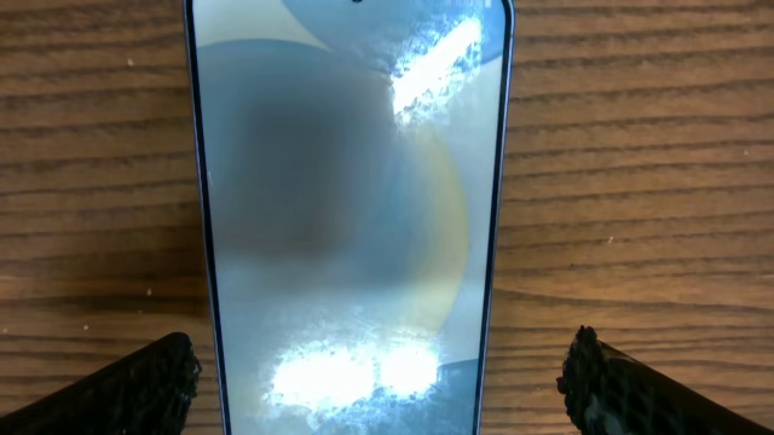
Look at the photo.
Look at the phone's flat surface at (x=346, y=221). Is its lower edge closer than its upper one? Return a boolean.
false
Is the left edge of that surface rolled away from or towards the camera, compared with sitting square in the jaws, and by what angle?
7 degrees towards
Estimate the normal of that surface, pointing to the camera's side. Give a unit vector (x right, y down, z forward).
(0.12, 0.24, -0.96)
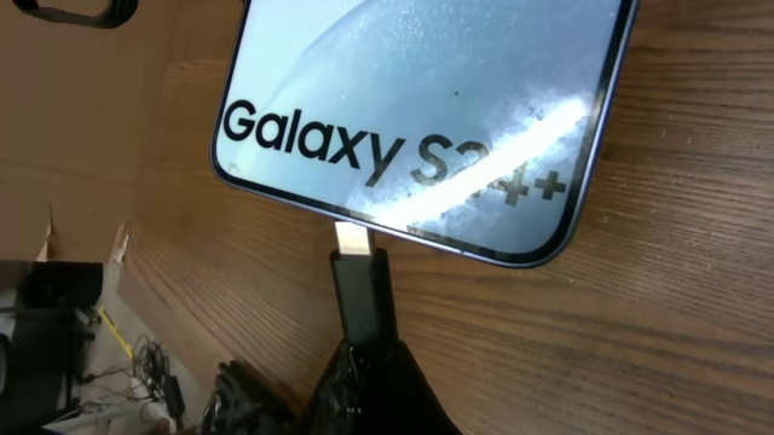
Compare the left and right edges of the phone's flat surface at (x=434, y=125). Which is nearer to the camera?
right
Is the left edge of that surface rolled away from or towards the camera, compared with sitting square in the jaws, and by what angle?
19 degrees away
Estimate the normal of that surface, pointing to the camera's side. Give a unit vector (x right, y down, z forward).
(-0.32, 0.02, -0.95)
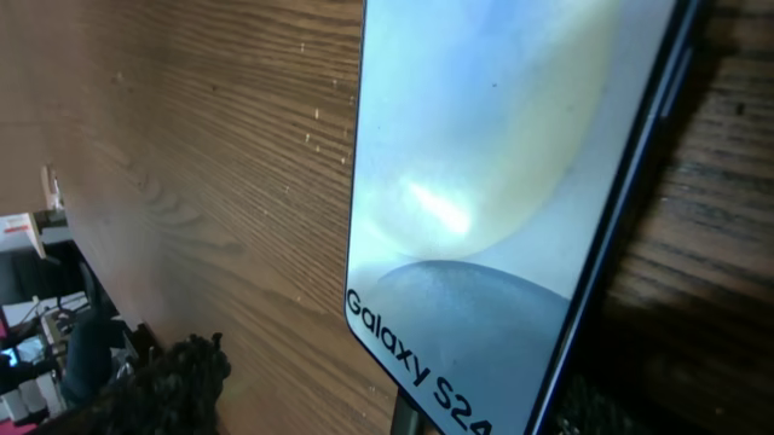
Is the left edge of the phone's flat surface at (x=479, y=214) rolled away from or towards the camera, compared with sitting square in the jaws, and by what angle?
47 degrees away
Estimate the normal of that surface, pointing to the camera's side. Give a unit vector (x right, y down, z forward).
(-0.73, 0.12, -0.68)
